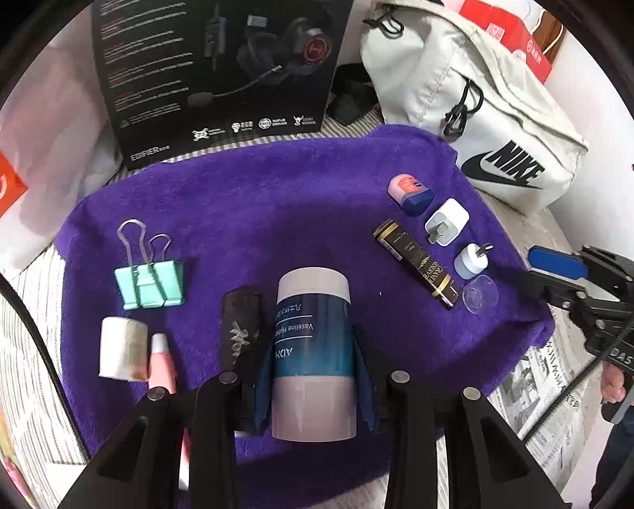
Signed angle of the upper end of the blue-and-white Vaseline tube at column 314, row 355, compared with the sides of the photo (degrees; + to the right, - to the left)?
0
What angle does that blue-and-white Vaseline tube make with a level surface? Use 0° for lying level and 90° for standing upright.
1°
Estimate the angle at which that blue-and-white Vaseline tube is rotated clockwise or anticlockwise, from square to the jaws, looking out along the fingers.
0°
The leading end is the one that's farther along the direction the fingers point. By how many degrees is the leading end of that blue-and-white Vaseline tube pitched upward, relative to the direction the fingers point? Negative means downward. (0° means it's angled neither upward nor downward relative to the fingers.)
49
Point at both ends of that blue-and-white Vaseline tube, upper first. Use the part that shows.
column 314, row 267 and column 314, row 441
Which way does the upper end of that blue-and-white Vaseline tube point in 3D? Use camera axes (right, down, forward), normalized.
[-0.01, -0.87, 0.48]
